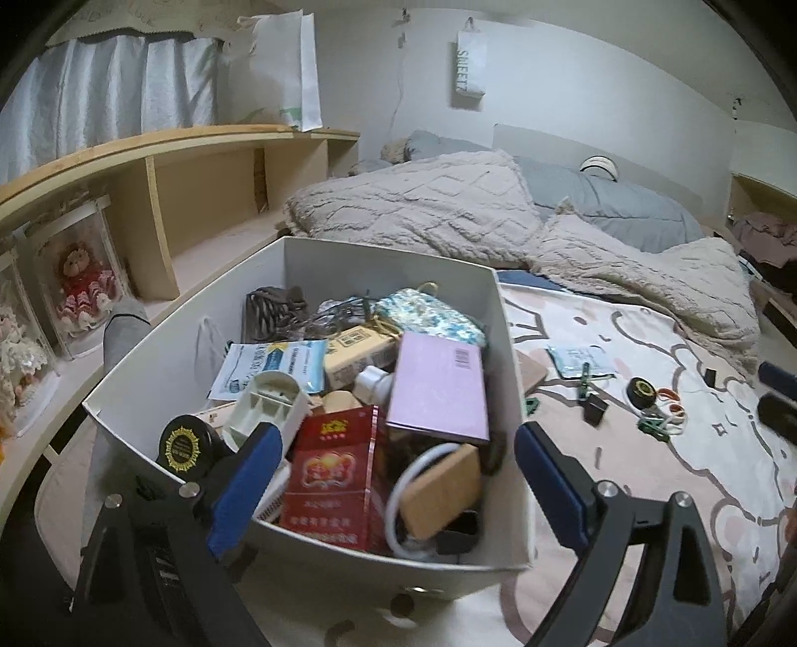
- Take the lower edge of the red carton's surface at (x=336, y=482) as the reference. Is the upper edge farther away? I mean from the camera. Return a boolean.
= true
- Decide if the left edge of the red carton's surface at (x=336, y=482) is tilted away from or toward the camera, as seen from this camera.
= away from the camera
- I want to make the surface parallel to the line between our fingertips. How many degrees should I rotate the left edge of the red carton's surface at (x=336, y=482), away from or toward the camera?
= turn it 21° toward the camera
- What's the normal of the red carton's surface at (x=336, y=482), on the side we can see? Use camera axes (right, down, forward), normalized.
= (-0.33, -0.73, -0.59)
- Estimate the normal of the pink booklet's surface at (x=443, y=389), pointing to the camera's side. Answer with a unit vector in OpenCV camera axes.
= (0.17, -0.80, -0.57)
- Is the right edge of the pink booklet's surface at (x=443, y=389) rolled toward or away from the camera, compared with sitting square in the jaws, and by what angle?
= 9° away from the camera
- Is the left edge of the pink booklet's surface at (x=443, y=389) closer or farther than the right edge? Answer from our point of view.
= closer
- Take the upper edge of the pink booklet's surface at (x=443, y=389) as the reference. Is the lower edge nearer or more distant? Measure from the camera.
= nearer
